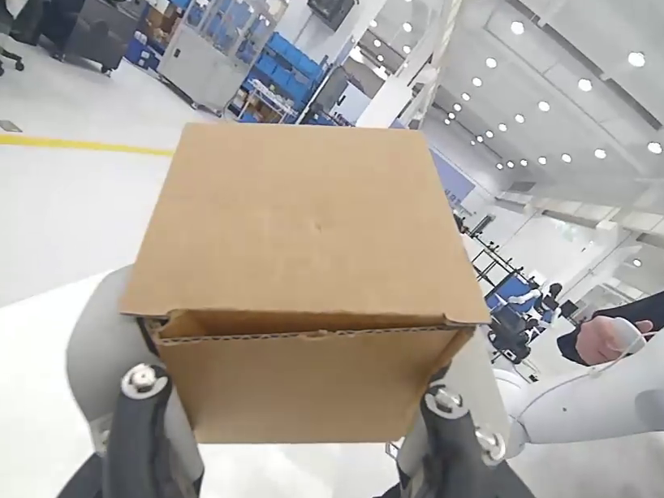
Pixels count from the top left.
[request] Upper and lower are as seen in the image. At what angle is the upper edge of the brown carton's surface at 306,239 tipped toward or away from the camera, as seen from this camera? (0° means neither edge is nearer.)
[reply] Away by 44 deg.
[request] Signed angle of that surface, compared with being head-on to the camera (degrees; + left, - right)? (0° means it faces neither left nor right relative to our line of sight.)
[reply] -4
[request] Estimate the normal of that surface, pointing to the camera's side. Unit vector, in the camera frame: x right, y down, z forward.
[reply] x=0.10, y=-0.68, z=-0.73
